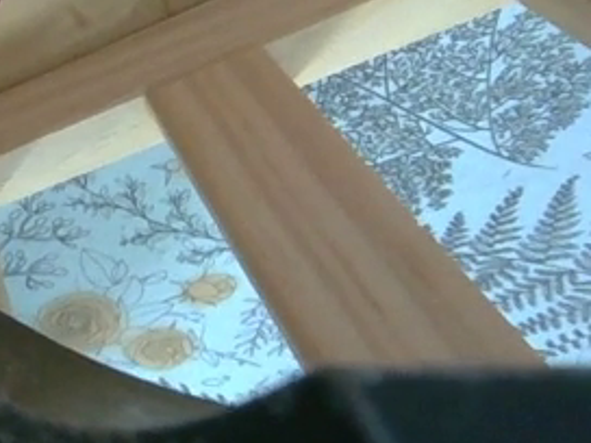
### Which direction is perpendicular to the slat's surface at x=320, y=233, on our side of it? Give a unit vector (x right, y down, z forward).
(-0.23, -0.68, -0.70)

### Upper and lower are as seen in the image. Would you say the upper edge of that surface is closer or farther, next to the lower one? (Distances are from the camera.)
Farther

